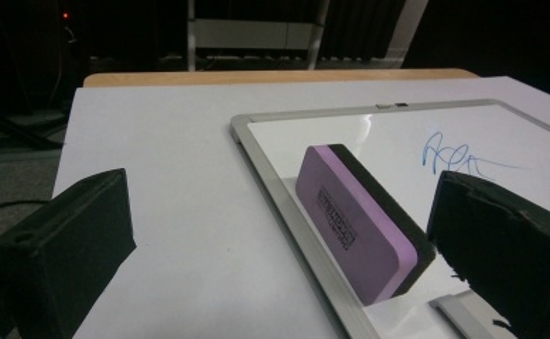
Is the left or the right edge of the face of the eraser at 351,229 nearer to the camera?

right

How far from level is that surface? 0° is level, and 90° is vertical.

85 degrees

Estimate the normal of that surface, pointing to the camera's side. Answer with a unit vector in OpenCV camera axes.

[-0.90, 0.05, -0.42]

